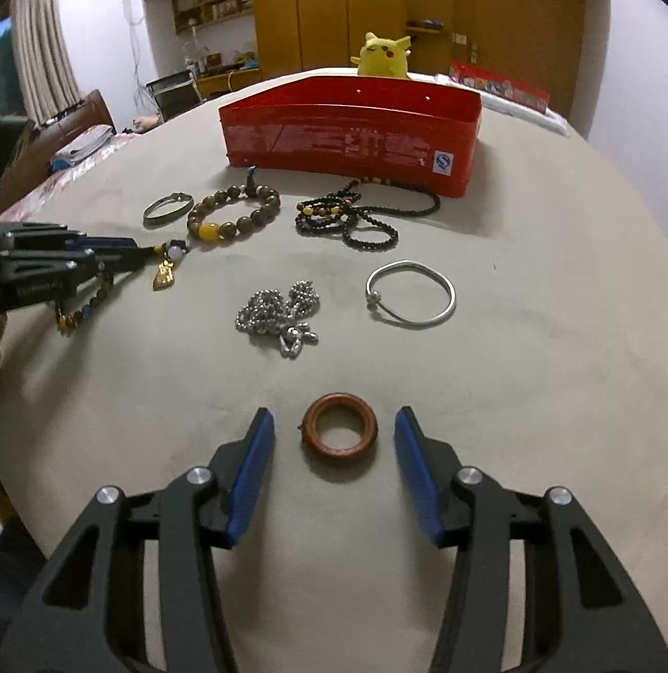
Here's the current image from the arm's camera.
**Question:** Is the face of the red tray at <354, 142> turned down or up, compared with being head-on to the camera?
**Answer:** down

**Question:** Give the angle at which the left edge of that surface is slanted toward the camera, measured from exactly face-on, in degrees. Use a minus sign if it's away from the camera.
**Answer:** -21

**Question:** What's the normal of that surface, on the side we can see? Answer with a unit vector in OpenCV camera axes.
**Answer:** [-0.39, 0.73, -0.55]

